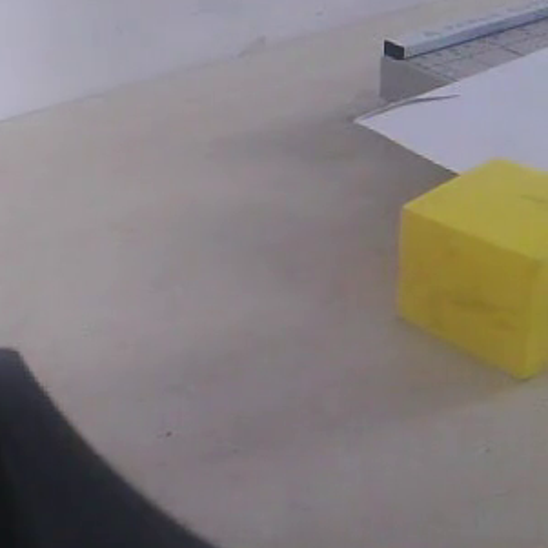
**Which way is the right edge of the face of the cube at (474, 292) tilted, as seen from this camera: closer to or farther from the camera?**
Closer.

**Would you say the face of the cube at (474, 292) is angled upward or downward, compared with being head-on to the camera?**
Down.

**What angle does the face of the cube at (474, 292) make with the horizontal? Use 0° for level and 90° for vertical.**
90°.

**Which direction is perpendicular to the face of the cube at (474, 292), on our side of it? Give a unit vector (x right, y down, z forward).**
(-0.71, 0.40, -0.58)

